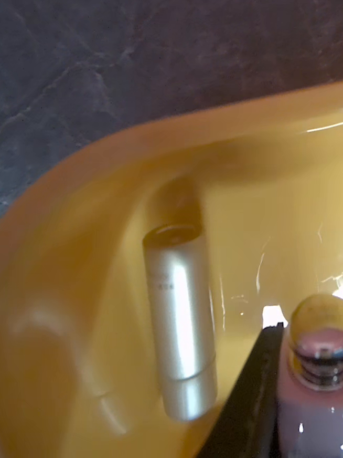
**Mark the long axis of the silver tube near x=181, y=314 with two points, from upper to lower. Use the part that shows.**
x=172, y=224 and x=192, y=419

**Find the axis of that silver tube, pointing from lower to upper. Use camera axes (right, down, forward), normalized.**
(-0.13, -0.92, -0.38)

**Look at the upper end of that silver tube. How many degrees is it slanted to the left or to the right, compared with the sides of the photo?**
6° left.

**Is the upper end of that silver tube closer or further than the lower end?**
Closer.

